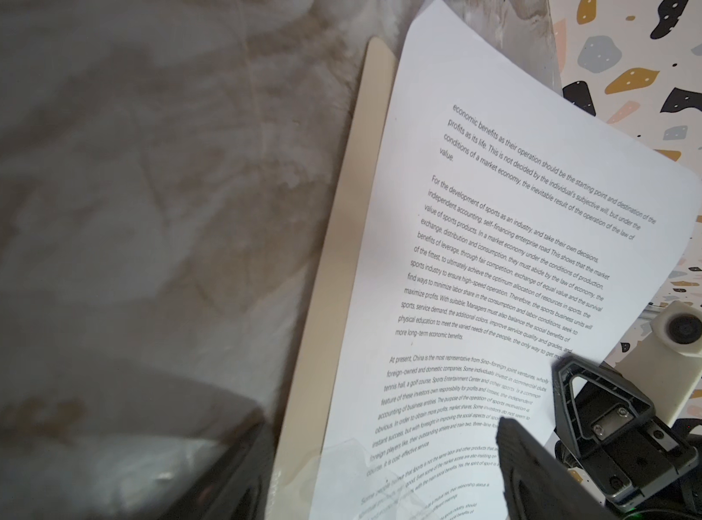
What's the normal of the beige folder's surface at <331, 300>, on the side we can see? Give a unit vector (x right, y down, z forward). (0.64, 0.11, -0.76)
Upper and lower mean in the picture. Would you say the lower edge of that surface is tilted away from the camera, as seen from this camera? Yes.
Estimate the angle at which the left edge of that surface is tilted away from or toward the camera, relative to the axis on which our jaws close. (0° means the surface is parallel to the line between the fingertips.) 46° toward.
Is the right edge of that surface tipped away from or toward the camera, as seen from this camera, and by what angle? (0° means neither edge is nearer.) 37° away.
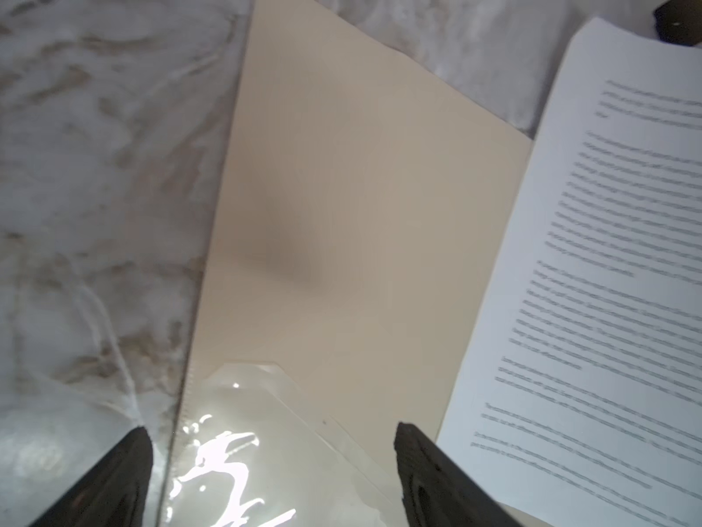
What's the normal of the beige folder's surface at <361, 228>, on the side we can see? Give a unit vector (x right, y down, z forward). (0.59, 0.07, -0.80)
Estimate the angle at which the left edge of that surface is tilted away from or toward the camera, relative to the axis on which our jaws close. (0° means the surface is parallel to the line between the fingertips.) 21° toward.
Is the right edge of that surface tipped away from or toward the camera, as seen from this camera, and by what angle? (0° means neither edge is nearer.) 38° away.
